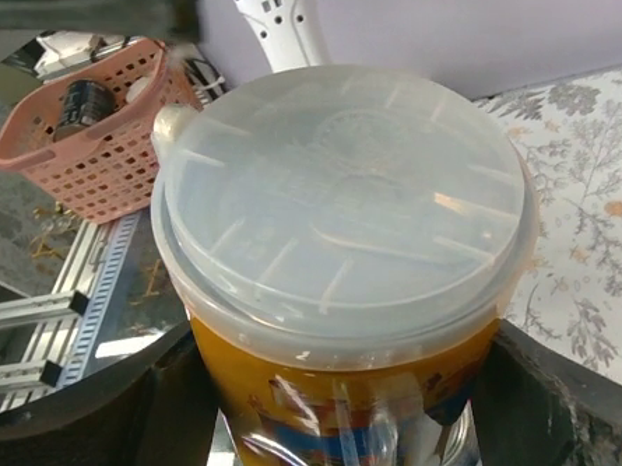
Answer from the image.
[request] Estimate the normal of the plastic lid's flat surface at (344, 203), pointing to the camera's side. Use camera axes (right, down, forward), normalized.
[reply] x=-0.01, y=-0.62, z=-0.78
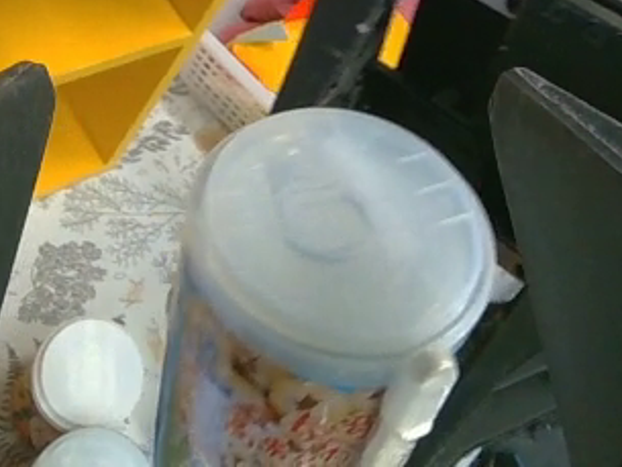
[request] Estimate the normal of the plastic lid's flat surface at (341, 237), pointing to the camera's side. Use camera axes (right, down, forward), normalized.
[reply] x=0.18, y=-0.60, z=-0.78
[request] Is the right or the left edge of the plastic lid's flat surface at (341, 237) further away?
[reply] right
